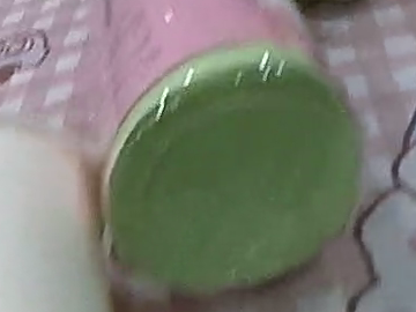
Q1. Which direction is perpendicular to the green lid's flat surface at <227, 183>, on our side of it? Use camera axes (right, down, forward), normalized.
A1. [0.18, 0.51, -0.84]

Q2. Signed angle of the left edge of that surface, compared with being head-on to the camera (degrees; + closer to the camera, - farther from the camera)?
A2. 14

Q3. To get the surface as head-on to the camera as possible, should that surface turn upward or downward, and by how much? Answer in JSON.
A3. {"turn": "up", "degrees": 33}

